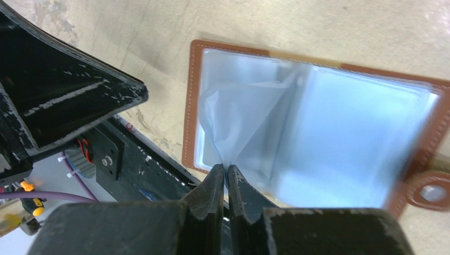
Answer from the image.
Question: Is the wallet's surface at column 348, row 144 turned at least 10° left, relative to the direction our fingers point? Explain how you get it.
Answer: Normal (right, down, forward): [-0.44, 0.27, -0.85]
Fingers: [0.01, -0.72, 0.70]
Result: yes

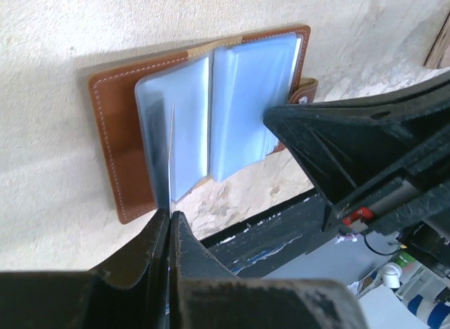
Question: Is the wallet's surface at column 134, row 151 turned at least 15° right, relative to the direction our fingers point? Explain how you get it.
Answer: Normal (right, down, forward): [0.62, 0.50, -0.60]
Fingers: [-0.09, -0.74, 0.67]
Result: yes

